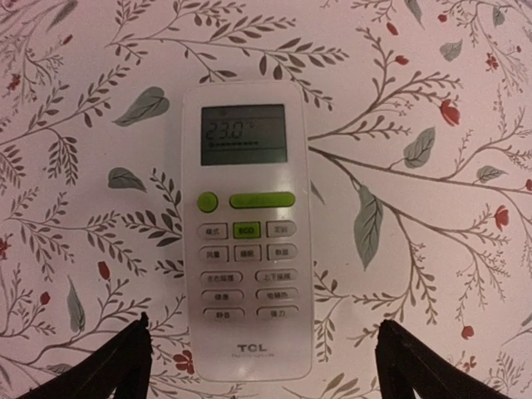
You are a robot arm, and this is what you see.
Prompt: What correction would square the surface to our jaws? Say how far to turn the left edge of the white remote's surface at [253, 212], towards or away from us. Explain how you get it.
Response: Normal (right, down, forward): [0.04, -0.07, -1.00]
Line between the fingertips: [1.00, 0.00, 0.00]
Result: turn it away from us by 2°

